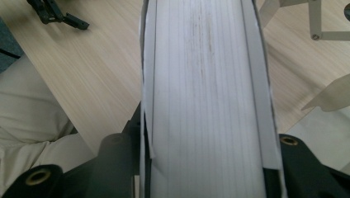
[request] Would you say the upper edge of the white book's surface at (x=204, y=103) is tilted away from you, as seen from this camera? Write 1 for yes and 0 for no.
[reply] 1
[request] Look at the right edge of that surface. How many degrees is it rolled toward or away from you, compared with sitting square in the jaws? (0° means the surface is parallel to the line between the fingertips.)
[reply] Toward by 3 degrees
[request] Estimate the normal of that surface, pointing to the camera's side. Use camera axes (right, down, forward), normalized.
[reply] x=-0.04, y=-0.23, z=-0.97
